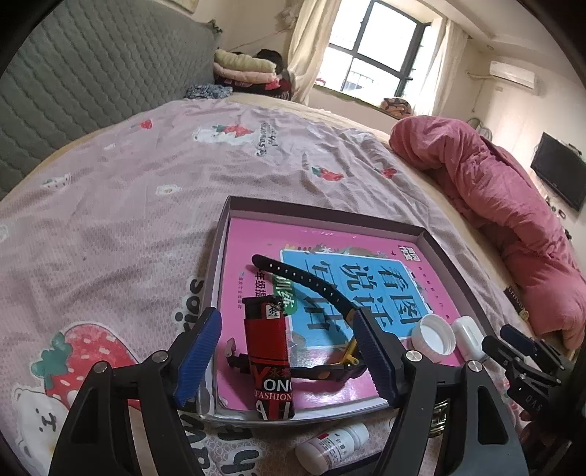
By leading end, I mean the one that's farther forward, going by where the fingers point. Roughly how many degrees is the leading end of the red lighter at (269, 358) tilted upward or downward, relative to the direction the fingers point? up by 65°
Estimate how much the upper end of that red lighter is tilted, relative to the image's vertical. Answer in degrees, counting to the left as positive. 6
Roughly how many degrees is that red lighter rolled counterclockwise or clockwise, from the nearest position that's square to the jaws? CCW by 6°
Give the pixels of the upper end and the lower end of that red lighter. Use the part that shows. (263, 295) and (276, 420)
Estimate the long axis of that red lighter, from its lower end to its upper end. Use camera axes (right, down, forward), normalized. [-0.09, -0.97, 0.23]
